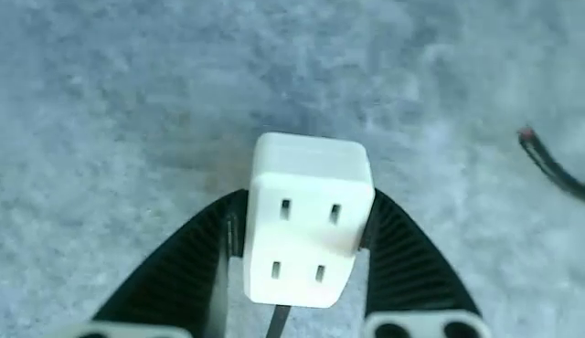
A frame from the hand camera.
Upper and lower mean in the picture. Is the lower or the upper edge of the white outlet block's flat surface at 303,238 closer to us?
upper
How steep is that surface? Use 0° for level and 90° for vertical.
2 degrees
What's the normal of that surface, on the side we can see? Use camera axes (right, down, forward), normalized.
(-0.02, 0.60, -0.80)
